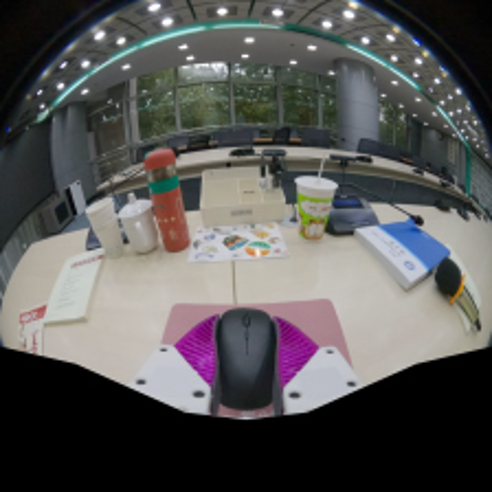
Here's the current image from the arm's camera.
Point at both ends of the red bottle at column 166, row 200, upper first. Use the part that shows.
column 158, row 149 and column 179, row 250
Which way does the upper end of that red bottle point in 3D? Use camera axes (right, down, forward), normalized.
[-0.05, -0.85, -0.53]
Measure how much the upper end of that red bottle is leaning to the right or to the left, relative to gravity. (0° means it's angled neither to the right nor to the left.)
1° right
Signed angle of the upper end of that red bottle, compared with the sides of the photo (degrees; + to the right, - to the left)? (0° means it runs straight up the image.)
-11
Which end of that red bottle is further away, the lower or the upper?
Lower
